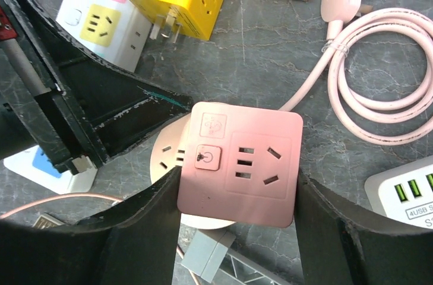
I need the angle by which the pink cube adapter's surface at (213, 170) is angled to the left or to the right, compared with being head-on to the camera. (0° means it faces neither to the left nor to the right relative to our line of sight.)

9 degrees left

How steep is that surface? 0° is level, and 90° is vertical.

9 degrees

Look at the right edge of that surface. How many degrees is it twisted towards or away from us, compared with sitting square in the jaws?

3 degrees towards

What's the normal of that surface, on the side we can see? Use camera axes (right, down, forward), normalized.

[-0.14, -0.14, -0.98]

